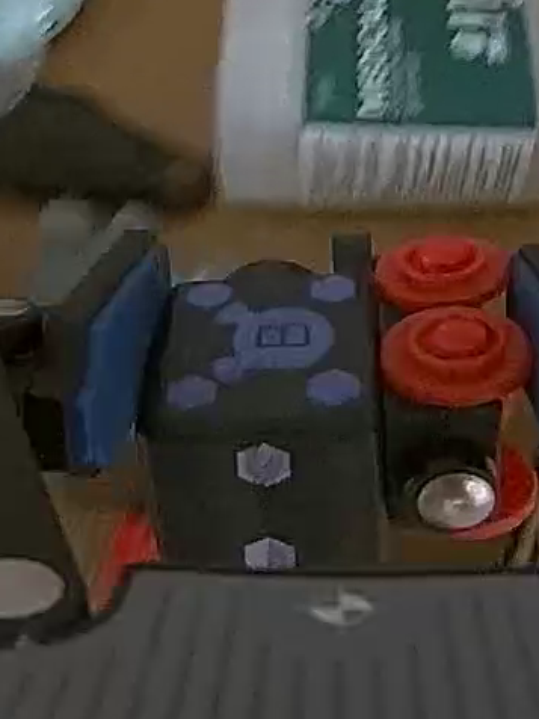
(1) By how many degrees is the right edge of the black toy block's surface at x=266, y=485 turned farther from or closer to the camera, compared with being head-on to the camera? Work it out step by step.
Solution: Normal (right, down, forward): [-0.07, 0.47, -0.88]
Result: closer to the camera by 5 degrees
